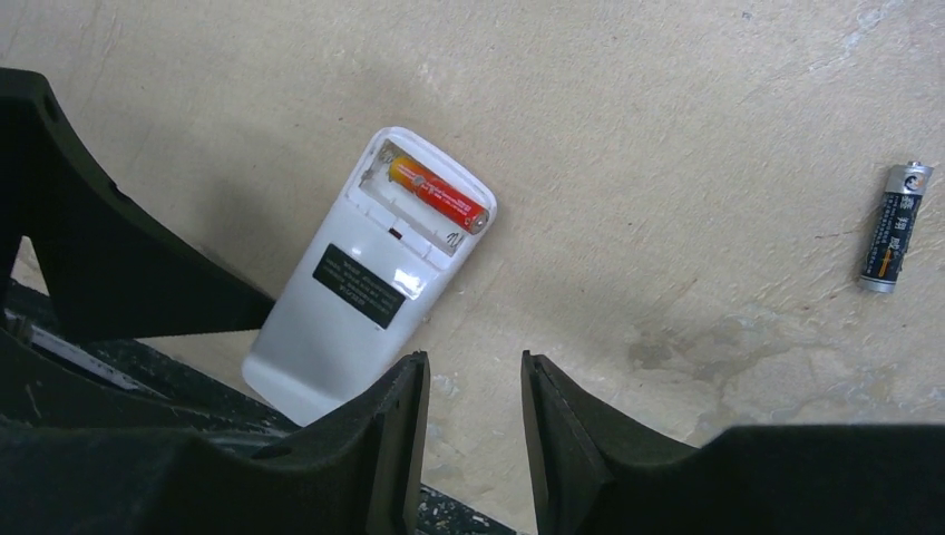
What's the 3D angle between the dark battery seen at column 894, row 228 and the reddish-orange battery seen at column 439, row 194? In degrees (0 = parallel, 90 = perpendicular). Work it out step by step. Ends: upper column 916, row 162; lower column 873, row 290
Axis, lower to upper (right, down, forward): [0.10, -0.97, -0.24]
Other ends: right column 485, row 226; left column 392, row 162
Other axis, left to right: [0.82, 0.57, 0.00]
Result: 63 degrees.
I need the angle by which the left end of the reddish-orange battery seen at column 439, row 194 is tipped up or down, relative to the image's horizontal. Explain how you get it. Ends: left column 392, row 162; right column 485, row 226
Result: Up by 34 degrees.
